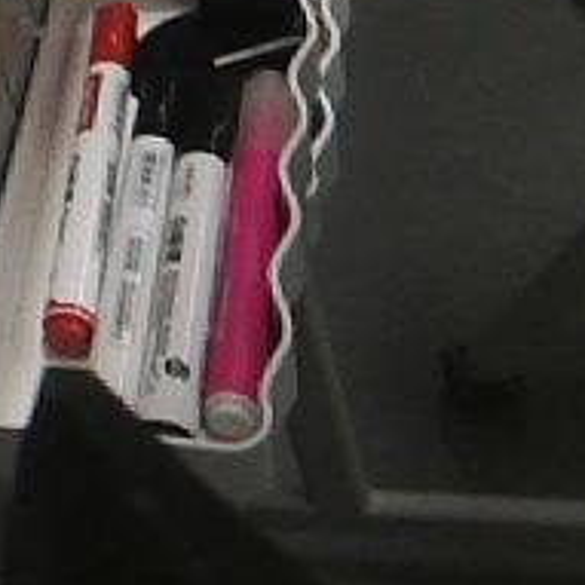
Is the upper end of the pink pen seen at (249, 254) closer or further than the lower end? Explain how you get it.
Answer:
Ends: upper (268, 71); lower (229, 441)
Axis, lower to upper (right, down, forward): [0.08, -0.77, 0.63]
Result: Further
